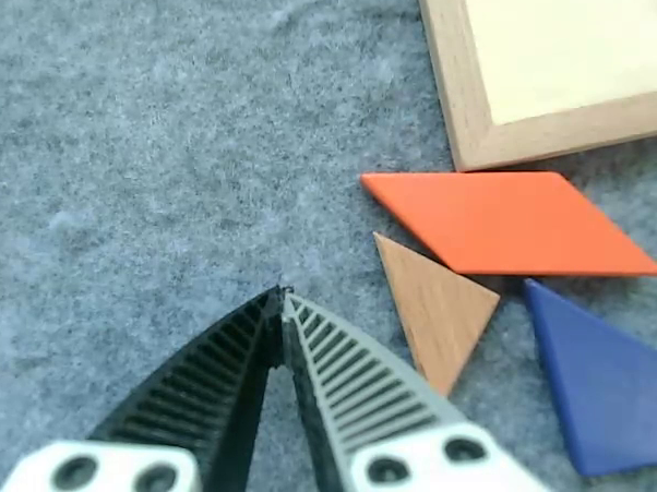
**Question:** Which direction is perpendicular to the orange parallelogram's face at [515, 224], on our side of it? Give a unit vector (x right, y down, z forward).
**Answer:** (-0.07, -0.05, -1.00)

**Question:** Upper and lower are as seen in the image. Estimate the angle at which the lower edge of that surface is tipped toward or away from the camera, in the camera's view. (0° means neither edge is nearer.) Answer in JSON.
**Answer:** {"direction": "toward", "degrees": 6}

